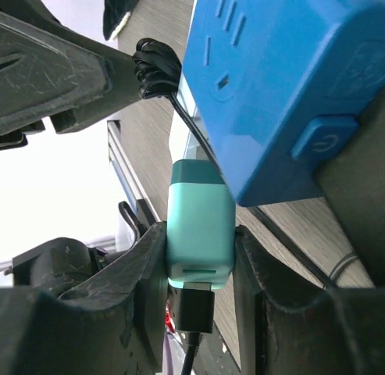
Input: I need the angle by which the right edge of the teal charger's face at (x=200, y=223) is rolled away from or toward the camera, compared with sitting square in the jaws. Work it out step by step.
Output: Normal (right, down, forward): (0.03, -0.25, -0.97)
Line between the fingertips: (1.00, 0.00, -0.05)
Result: 4 deg away
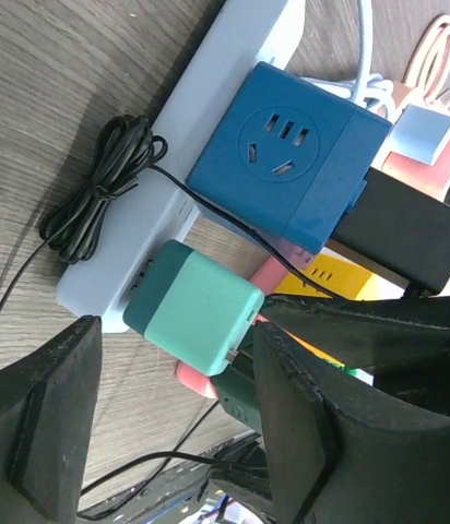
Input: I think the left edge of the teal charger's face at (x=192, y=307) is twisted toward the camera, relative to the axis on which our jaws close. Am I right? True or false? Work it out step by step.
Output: Normal (right, down, forward): (-0.14, -0.17, -0.98)
Line between the fingertips: (1.00, 0.00, 0.09)
Result: false
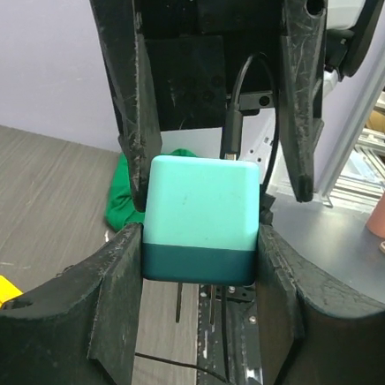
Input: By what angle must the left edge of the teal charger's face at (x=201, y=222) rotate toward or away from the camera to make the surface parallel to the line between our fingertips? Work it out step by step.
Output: Normal (right, down, forward): (-0.03, -0.10, -0.99)
Line between the fingertips: (1.00, 0.00, -0.03)
Result: 0 deg
